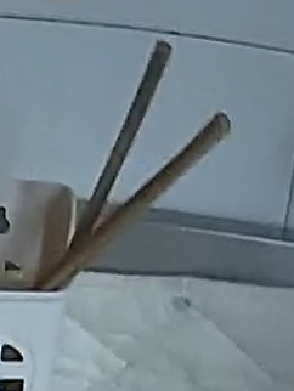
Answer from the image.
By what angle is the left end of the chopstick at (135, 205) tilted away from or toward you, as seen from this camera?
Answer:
away by 32 degrees
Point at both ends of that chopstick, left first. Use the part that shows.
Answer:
(39, 291) and (228, 118)
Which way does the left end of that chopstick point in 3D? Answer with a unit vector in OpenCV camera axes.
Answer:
[-0.65, 0.57, 0.49]
